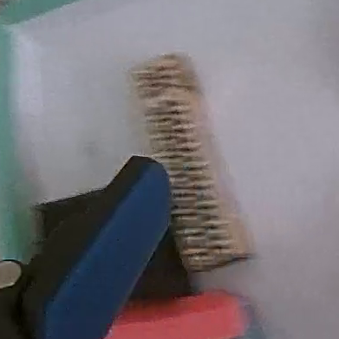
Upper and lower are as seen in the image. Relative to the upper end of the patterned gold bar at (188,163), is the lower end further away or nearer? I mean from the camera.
nearer
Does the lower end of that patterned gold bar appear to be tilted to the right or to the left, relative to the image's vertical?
right
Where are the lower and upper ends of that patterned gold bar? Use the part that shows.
(224,267) and (158,56)
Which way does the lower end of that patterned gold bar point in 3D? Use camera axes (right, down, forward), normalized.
(0.26, 0.93, -0.26)
